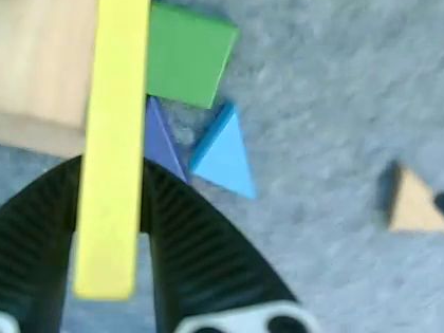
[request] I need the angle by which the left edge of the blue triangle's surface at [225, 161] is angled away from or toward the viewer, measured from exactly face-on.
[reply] 16° toward
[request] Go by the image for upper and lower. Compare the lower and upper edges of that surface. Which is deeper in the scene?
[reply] lower
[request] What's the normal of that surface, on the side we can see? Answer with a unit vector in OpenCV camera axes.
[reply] x=0.24, y=0.49, z=-0.84
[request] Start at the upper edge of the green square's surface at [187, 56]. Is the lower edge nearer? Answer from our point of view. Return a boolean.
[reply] false
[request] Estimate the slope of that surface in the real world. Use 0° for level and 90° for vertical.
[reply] 2°
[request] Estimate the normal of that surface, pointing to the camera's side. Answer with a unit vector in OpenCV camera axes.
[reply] x=0.11, y=0.53, z=-0.84
